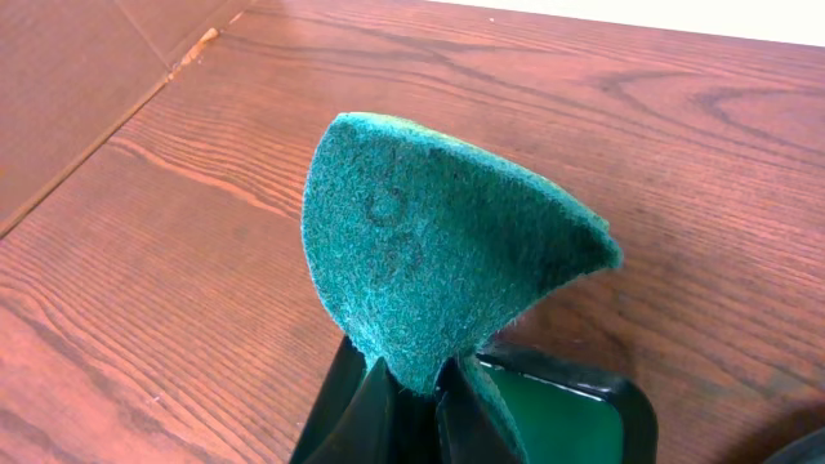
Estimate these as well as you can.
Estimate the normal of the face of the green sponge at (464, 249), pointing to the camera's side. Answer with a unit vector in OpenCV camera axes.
x=-0.05, y=-0.02, z=-1.00
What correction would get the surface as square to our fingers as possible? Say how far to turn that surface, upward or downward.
turn it down by 27 deg
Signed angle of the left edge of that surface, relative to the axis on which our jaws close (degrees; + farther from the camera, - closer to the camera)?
2
